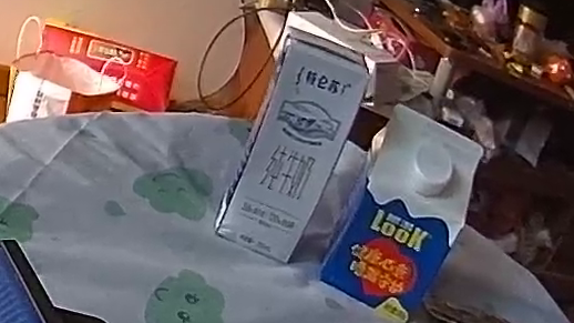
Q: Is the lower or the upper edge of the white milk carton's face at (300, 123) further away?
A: Lower.
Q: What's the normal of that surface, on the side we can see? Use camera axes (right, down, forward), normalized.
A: x=0.00, y=0.43, z=-0.90
